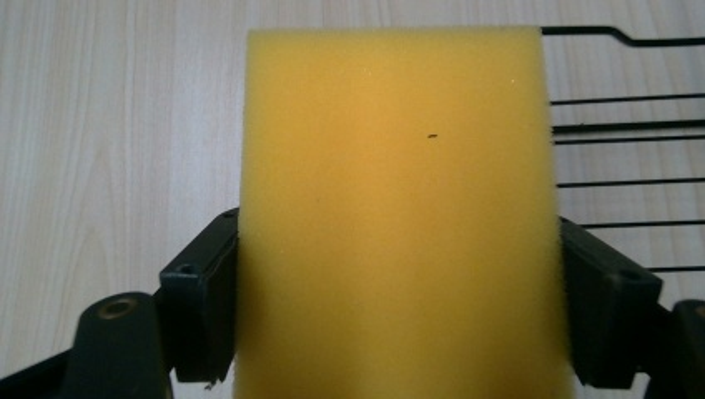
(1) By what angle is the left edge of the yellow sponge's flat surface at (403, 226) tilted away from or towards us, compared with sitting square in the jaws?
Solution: 1 degree away from us
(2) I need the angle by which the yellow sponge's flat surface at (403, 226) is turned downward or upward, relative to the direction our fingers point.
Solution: 23 degrees upward
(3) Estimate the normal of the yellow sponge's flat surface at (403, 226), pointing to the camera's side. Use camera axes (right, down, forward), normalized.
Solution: x=-0.01, y=-0.08, z=-1.00
